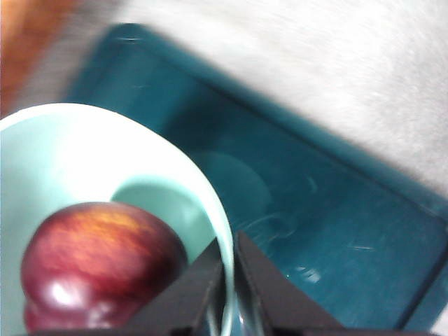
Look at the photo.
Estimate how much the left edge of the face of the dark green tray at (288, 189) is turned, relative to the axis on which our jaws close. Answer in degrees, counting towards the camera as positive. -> -11
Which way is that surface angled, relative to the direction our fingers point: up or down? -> up
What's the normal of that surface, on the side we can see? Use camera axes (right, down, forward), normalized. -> (-0.19, -0.06, -0.98)
